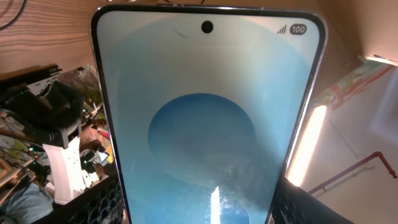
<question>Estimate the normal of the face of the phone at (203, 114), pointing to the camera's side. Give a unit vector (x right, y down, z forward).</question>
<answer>[-0.02, 0.41, -0.91]</answer>
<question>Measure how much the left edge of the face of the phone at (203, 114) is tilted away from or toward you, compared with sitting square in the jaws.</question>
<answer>1 deg away</answer>
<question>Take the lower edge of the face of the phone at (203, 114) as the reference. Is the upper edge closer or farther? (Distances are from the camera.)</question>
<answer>closer</answer>
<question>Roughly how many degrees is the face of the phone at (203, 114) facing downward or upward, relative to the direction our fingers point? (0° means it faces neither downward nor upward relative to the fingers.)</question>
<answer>2 deg up</answer>
